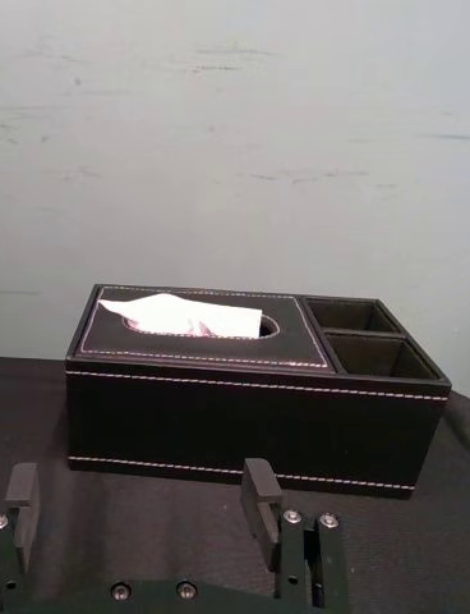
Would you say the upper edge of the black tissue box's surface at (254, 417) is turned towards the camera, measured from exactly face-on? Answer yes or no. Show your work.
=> Normal (right, down, forward): [0.10, 0.43, -0.90]
Result: Yes.
